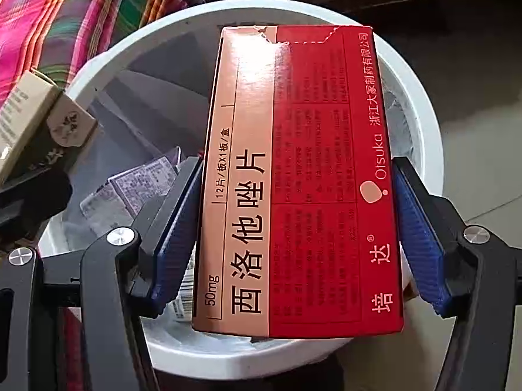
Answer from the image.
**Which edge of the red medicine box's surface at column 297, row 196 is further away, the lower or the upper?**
upper

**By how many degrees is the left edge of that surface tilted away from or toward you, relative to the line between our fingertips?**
away by 2°

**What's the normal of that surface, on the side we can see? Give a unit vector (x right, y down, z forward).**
[-0.10, -0.27, -0.96]

